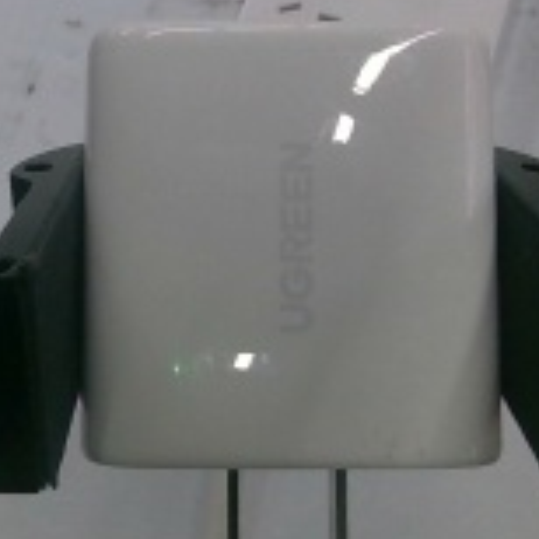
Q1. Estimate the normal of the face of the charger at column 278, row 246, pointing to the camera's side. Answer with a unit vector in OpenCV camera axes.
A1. (0.03, -0.01, -1.00)

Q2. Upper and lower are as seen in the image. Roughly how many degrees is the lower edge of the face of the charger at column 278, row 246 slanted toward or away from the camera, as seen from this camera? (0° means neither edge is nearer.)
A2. 2° toward

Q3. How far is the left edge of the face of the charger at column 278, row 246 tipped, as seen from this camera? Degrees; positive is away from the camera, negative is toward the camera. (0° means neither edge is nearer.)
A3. -2

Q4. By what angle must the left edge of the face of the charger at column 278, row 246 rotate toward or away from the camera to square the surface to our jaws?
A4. Turn it 3° toward the camera

